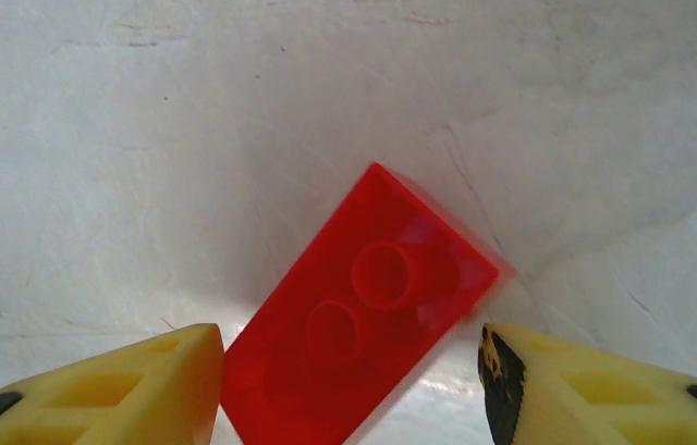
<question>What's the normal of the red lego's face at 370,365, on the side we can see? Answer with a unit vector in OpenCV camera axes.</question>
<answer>[-0.31, 0.13, -0.94]</answer>
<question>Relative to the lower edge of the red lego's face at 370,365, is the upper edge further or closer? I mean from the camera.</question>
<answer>closer</answer>
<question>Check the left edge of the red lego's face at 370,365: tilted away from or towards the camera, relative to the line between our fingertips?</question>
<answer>away from the camera</answer>
